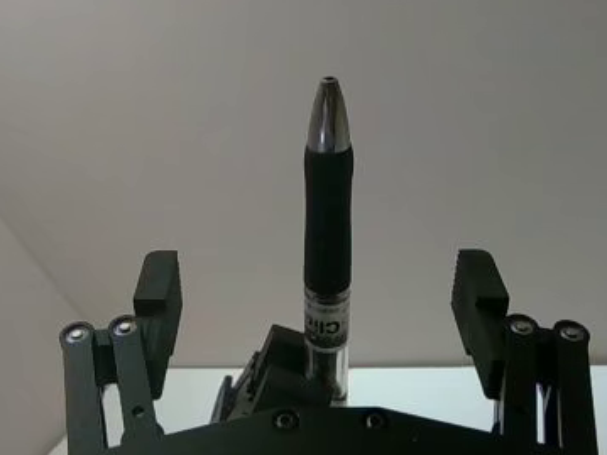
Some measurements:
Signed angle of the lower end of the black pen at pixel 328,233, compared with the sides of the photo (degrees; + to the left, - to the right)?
0
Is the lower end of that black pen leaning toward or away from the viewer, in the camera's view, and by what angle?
away by 32 degrees
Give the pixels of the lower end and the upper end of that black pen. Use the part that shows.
328,401 and 329,76
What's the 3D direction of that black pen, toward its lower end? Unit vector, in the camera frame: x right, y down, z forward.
(0.01, 0.87, 0.50)
